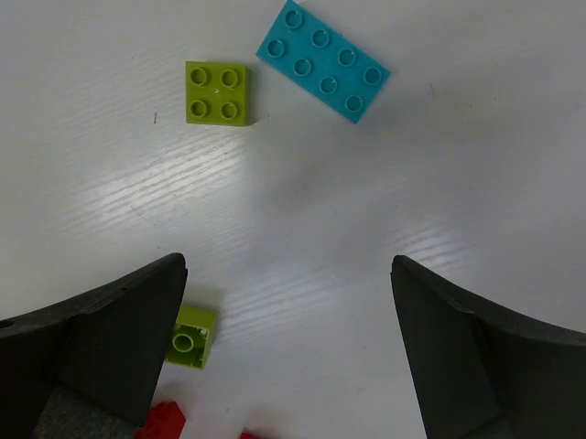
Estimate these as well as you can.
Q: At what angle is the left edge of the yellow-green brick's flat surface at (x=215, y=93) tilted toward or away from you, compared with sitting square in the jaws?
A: 2° away
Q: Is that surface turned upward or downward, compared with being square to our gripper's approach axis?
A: Up
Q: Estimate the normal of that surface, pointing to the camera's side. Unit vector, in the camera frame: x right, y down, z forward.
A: x=-0.06, y=0.30, z=-0.95
